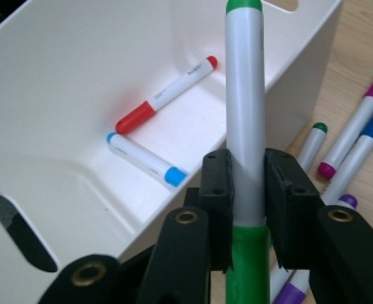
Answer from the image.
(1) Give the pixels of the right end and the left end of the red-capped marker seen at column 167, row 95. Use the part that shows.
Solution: column 216, row 59 and column 117, row 132
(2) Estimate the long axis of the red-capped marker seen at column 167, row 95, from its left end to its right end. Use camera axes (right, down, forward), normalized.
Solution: x=0.79, y=-0.61, z=0.00
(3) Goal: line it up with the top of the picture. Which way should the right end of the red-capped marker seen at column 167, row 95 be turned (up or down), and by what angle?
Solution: turn it down by 36 deg
